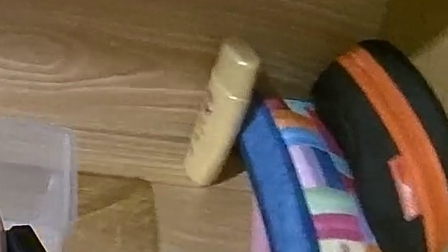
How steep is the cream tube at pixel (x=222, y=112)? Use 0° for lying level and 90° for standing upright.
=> 89 deg
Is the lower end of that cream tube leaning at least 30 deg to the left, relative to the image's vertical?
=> no
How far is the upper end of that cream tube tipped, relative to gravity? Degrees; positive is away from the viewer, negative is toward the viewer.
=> 0
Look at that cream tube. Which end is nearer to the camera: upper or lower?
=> the upper end
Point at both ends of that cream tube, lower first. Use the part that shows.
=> (x=196, y=183) and (x=243, y=40)
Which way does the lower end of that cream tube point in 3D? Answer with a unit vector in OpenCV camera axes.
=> [-0.31, 0.80, 0.51]
